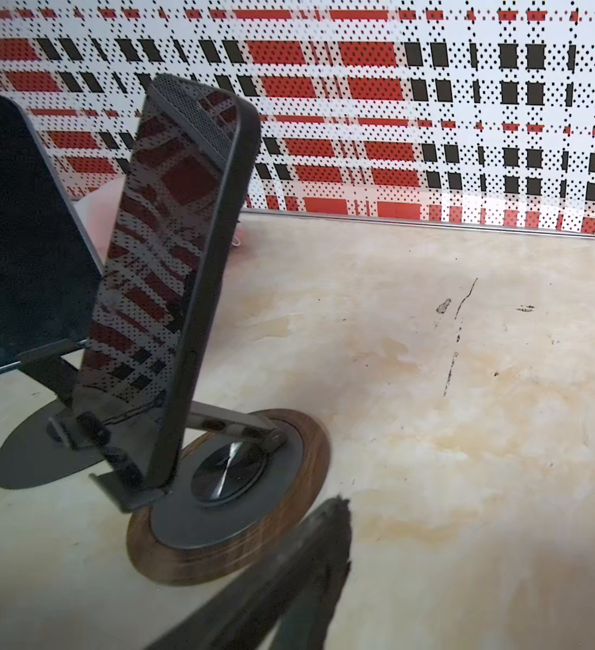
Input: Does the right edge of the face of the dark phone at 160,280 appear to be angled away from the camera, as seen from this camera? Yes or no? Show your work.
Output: Normal (right, down, forward): [-0.82, -0.02, -0.57]
Result: no
